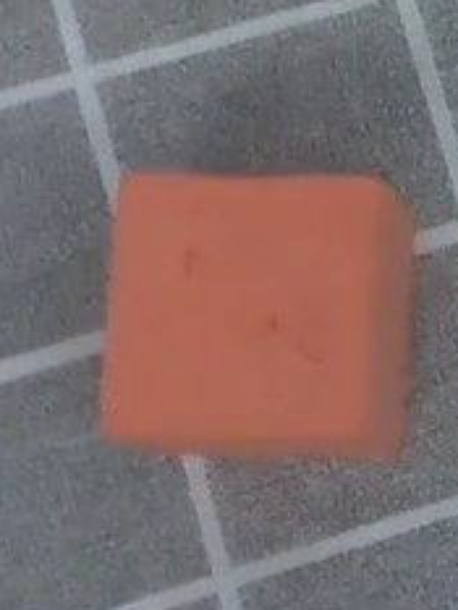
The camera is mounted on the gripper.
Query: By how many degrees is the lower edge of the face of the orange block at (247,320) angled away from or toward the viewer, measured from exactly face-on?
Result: toward by 6°
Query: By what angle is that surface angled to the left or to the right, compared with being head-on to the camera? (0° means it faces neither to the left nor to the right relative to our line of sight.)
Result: left by 6°
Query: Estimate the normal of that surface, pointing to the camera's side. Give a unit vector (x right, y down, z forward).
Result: (-0.10, -0.10, -0.99)
